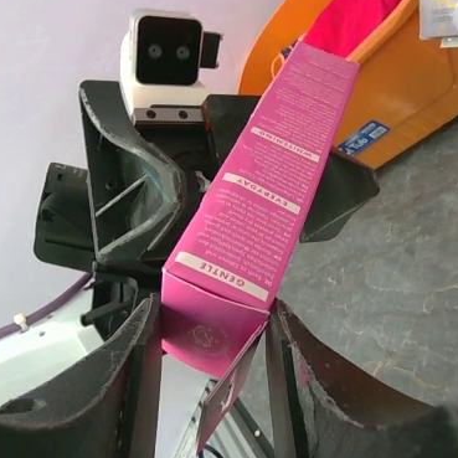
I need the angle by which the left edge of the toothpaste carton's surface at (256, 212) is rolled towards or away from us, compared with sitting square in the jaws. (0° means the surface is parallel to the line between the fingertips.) 8° towards us
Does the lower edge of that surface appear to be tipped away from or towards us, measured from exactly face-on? Towards us
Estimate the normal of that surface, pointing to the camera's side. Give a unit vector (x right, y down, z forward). (0.15, -0.60, -0.78)
